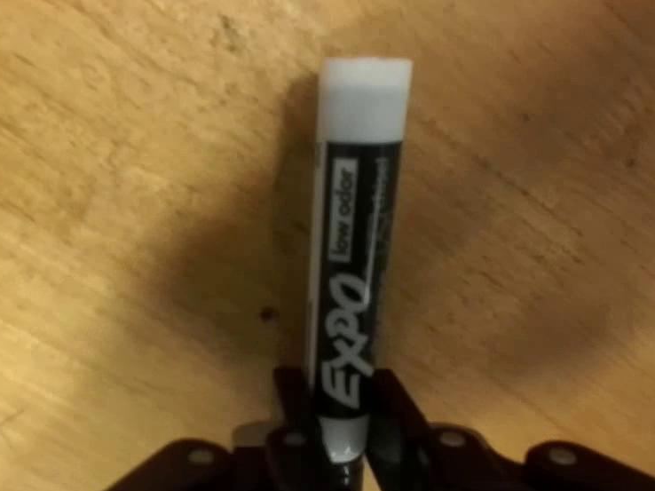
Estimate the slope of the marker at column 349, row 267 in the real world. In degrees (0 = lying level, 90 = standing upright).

1 degree.

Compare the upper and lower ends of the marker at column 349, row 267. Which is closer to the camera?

Upper.

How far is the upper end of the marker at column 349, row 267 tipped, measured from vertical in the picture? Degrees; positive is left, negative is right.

-5

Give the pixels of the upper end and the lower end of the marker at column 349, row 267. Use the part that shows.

column 366, row 58 and column 333, row 463

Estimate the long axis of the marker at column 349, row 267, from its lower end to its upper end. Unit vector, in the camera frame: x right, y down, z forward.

x=0.05, y=-0.96, z=-0.28

